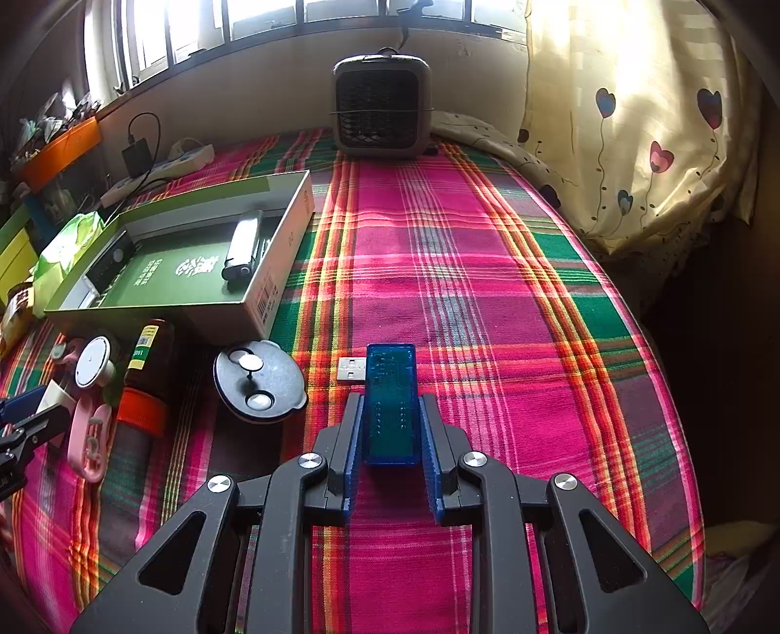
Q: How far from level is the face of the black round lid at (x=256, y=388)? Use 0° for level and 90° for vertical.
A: 21 degrees
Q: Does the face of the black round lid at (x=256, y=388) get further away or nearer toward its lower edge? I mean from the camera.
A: Nearer
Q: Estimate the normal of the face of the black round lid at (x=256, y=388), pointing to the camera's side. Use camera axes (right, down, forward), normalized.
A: (0.32, -0.73, -0.60)
